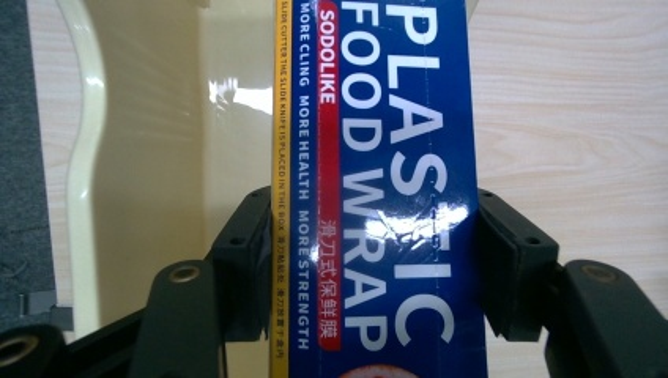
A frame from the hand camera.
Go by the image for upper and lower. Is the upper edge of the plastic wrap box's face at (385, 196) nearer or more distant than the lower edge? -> more distant
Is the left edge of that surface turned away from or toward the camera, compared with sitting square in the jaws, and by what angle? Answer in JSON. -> {"direction": "toward", "degrees": 4}
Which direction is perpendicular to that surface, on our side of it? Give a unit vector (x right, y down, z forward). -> (0.07, -0.16, -0.98)
